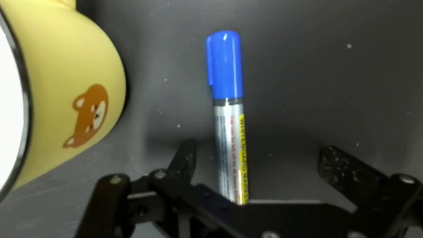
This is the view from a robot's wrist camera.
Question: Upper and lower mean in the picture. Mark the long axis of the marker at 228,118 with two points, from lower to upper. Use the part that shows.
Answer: 234,204 and 221,31

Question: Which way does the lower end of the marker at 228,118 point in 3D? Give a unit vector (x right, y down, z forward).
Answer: x=0.08, y=0.98, z=0.17

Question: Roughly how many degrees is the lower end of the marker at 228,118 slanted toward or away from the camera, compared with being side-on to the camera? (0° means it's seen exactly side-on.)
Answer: Away from the camera by 11 degrees

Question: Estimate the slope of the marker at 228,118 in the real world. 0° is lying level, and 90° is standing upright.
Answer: 0 degrees

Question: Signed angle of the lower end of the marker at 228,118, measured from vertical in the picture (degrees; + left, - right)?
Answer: -4

